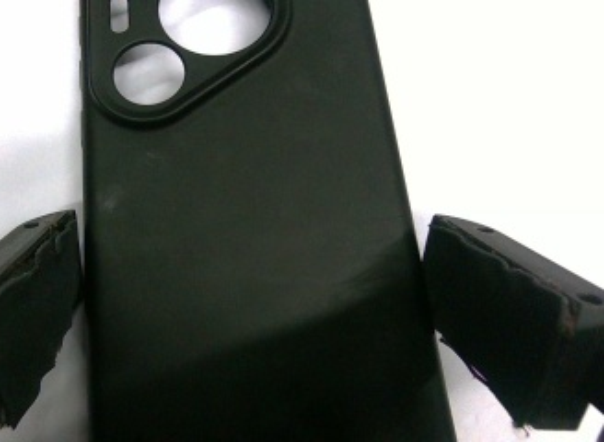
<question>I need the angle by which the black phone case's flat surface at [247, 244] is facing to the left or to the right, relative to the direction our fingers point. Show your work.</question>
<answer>Normal (right, down, forward): (0.18, -0.16, -0.97)
Fingers: (-0.21, -0.30, 0.93)
Result: 2 degrees left</answer>
